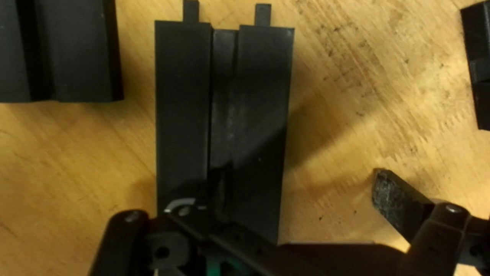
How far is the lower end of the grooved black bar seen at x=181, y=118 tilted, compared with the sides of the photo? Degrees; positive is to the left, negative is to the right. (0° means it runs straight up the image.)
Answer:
1
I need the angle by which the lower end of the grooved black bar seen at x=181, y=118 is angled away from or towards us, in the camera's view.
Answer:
7 degrees away
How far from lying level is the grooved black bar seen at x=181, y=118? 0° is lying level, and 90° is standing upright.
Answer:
1 degree
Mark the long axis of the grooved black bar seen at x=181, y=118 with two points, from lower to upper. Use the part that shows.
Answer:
x=179, y=212 and x=183, y=20
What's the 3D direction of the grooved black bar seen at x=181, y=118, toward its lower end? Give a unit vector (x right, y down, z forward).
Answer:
x=-0.07, y=0.98, z=0.17
